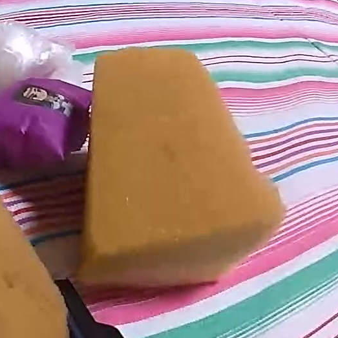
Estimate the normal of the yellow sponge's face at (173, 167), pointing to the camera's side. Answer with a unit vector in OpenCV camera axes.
(0.13, -0.60, -0.79)
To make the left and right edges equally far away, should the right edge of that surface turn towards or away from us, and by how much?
Turn it 10° towards us
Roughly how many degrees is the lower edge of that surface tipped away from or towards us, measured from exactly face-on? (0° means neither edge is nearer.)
37° towards us
